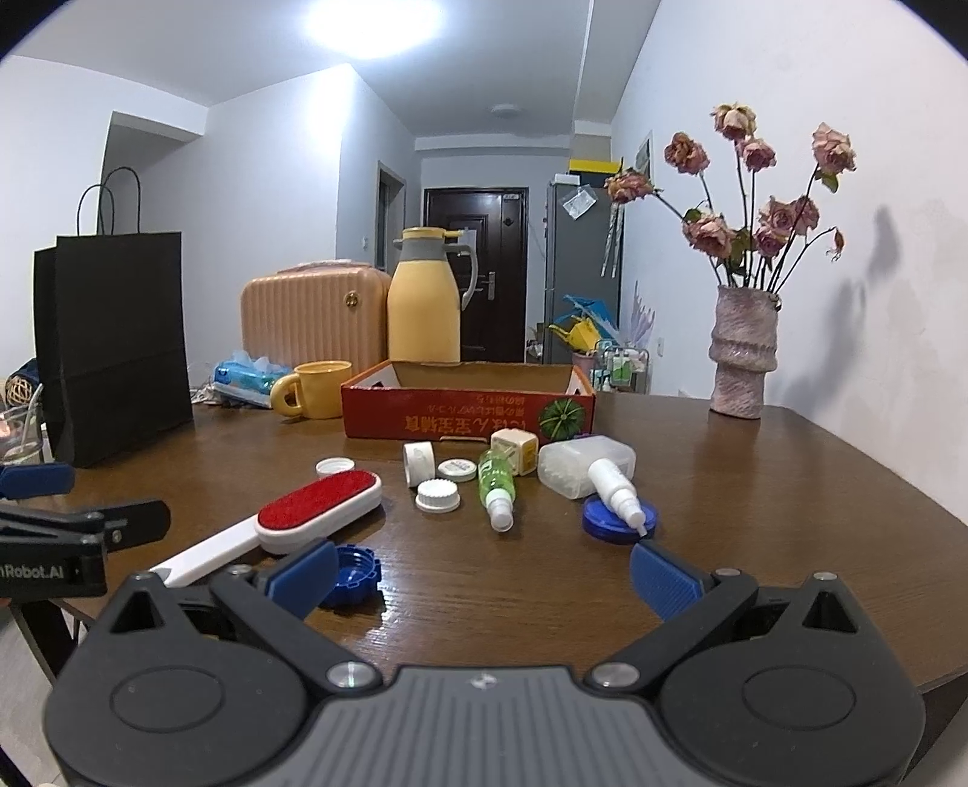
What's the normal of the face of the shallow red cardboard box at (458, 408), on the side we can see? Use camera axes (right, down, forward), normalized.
x=-0.08, y=0.28, z=-0.95

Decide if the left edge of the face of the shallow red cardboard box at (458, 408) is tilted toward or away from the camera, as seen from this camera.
Away.

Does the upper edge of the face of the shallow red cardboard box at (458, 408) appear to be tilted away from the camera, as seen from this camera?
No.

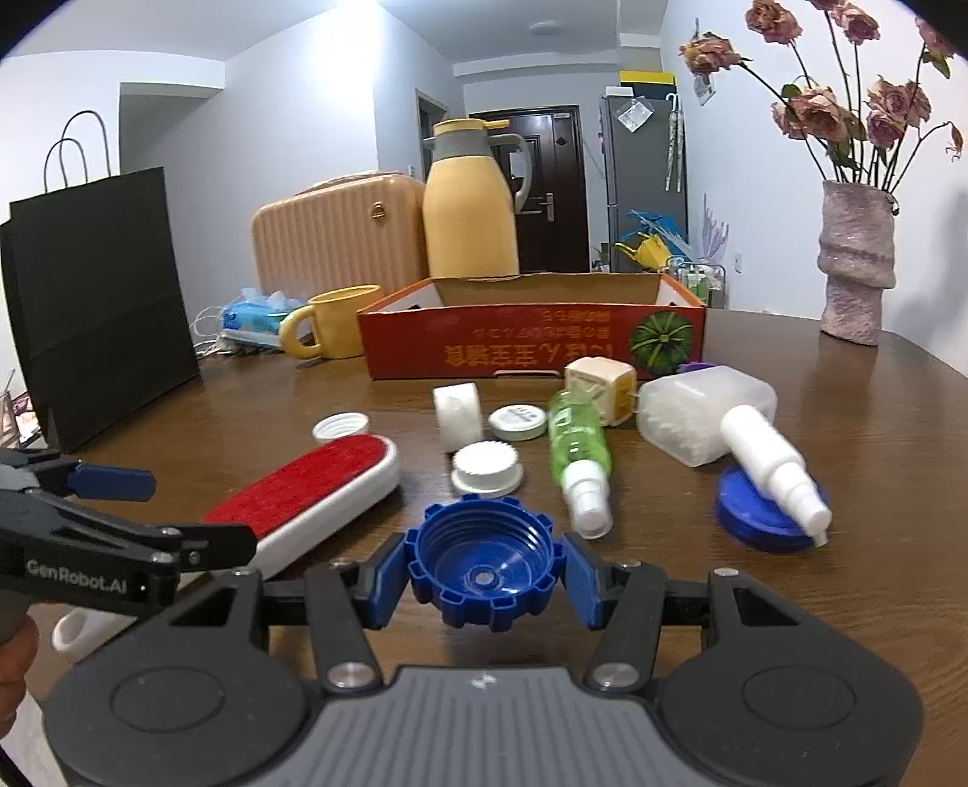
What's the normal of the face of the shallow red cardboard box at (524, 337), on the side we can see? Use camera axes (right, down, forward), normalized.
x=-0.20, y=0.44, z=-0.88

